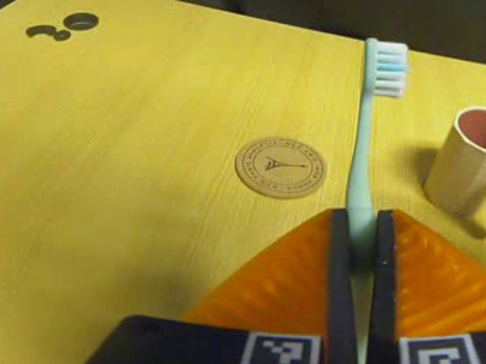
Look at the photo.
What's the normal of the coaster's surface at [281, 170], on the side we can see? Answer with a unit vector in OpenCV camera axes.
x=0.08, y=-0.64, z=-0.76

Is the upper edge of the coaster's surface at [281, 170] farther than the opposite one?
yes

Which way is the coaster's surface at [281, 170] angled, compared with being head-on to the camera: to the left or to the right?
right

